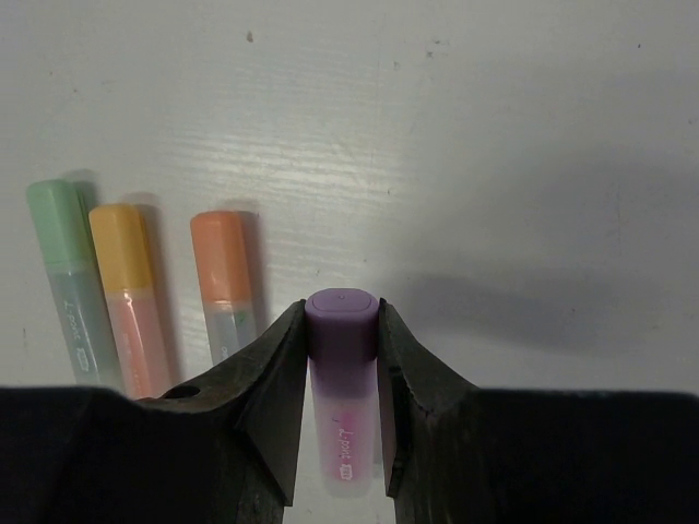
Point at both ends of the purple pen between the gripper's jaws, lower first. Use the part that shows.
column 345, row 496 and column 342, row 289
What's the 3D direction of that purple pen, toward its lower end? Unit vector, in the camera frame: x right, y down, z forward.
x=0.00, y=0.85, z=0.53
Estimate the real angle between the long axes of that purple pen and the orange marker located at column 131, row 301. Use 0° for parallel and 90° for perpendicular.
20°
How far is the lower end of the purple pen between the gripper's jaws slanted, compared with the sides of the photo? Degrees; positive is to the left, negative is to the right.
-1
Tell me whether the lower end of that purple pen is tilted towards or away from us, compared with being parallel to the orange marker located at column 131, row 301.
away
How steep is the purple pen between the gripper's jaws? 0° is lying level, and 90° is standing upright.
22°
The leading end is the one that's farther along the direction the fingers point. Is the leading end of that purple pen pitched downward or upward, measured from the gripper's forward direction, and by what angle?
up by 72°
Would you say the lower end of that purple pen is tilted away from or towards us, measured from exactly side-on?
away
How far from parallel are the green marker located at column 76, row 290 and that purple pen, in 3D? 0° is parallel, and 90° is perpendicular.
22°
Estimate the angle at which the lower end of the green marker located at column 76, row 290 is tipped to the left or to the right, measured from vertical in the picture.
right by 13°
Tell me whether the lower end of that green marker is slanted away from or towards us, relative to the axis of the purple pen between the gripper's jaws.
towards
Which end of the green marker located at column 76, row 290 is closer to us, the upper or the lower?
upper
